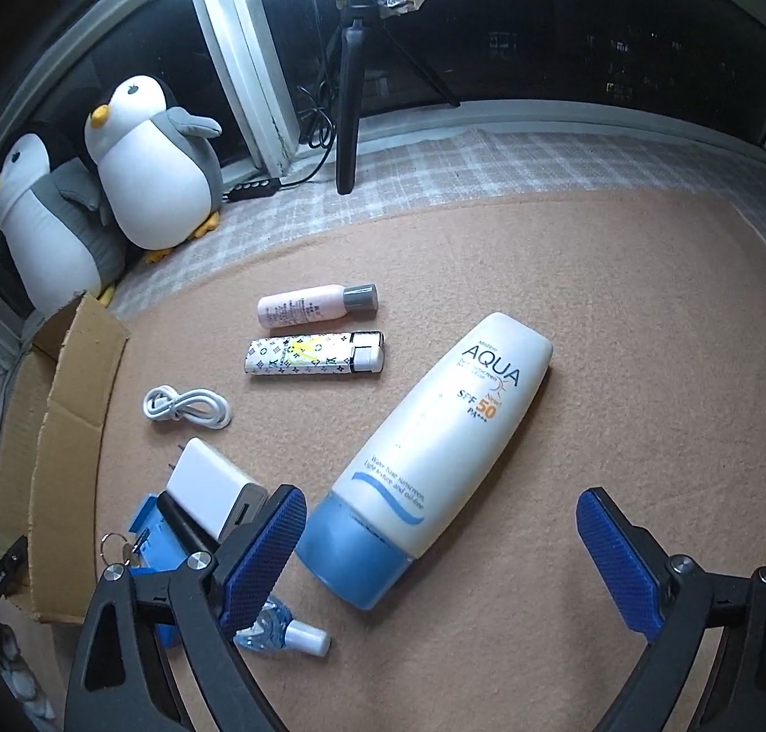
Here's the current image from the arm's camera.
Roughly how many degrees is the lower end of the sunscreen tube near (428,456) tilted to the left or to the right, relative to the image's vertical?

To the left by 37 degrees

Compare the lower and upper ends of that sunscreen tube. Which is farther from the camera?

The upper end

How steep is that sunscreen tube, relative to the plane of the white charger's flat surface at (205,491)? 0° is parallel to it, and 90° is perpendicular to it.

2 degrees

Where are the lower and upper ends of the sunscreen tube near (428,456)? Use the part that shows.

(326,586) and (526,323)

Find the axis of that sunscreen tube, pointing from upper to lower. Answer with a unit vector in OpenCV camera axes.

[-0.64, 0.70, -0.32]

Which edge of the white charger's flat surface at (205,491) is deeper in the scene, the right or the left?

The left edge

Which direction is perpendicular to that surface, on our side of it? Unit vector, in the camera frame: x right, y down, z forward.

[-0.20, -0.51, -0.84]

